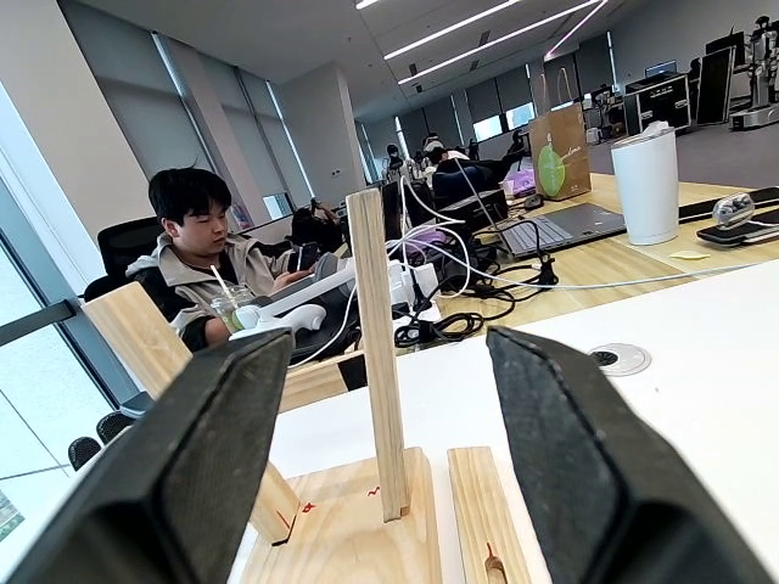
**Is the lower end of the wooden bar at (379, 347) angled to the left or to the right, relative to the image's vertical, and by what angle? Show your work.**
Ends: lower (397, 519); upper (362, 190)
Result: Right by 6 degrees.

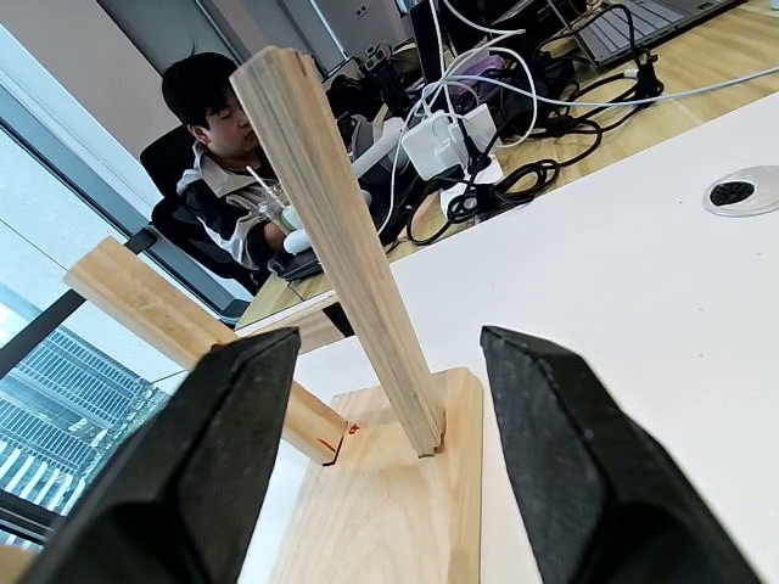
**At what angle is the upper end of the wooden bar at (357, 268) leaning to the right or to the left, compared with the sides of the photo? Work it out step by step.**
Ends: upper (264, 49); lower (436, 452)
Result: Left by 23 degrees.

